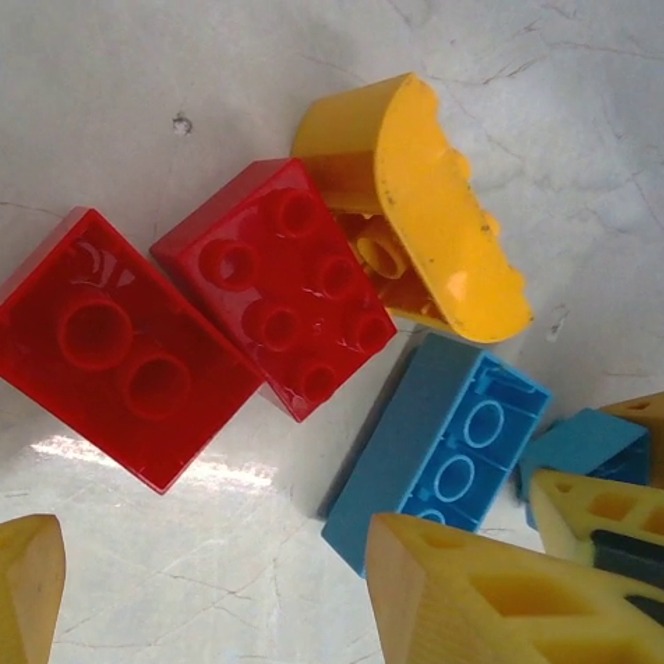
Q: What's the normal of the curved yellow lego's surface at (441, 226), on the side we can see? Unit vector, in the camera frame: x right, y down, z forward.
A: x=0.54, y=0.23, z=-0.81
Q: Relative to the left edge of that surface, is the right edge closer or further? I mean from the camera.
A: further
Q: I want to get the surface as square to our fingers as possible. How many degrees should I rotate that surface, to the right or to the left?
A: turn it 21 degrees left
